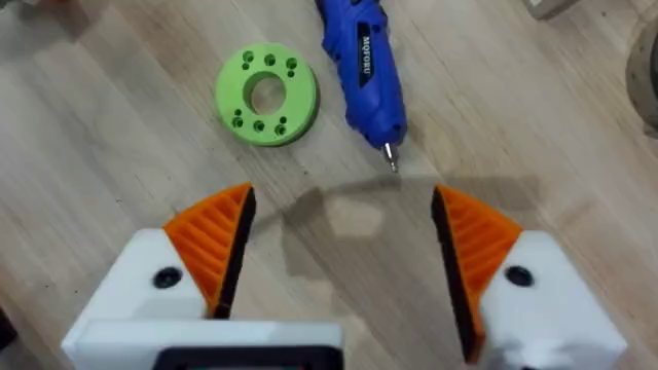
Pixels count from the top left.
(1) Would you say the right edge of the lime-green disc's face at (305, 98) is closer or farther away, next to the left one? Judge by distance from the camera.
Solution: closer
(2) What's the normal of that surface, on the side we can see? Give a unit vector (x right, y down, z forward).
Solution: (-0.09, 0.03, -1.00)
